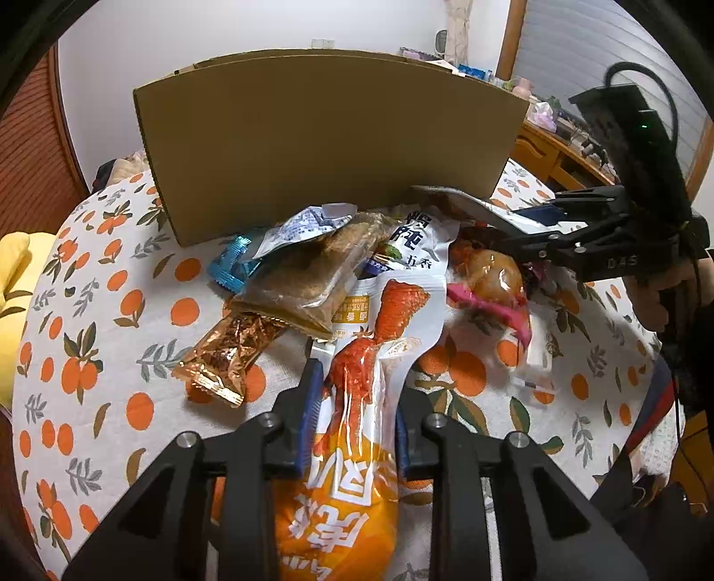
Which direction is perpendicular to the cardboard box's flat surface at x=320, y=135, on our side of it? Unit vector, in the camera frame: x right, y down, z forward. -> [0.37, 0.78, -0.51]
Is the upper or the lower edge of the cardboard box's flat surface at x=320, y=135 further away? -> the lower edge
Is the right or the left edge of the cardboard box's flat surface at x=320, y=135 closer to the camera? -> the left edge
